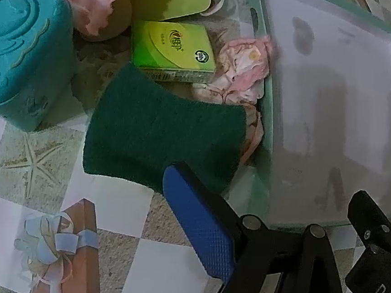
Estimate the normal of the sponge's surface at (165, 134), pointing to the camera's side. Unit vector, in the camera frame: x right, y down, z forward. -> x=0.13, y=0.09, z=-0.99
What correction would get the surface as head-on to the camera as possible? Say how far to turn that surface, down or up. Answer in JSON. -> {"turn": "up", "degrees": 3}
